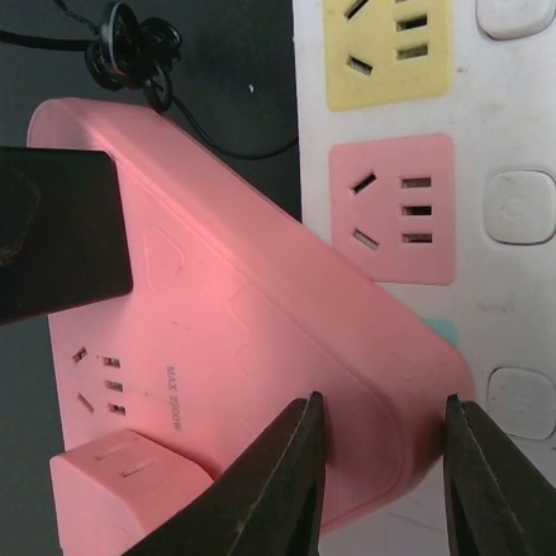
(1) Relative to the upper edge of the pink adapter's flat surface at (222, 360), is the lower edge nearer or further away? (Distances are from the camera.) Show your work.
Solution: Normal (right, down, forward): [-0.67, 0.13, -0.73]
Result: further away
